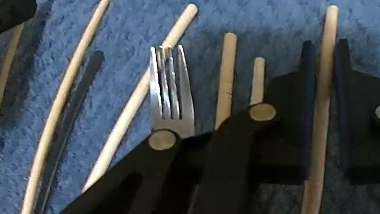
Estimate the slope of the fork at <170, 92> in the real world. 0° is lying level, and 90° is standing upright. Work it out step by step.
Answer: Ends: upper <169, 45>; lower <173, 138>
Axis, lower to upper (right, down, forward): (-0.04, -0.97, 0.22)
Up: (-0.46, -0.28, -0.84)
Result: 6°
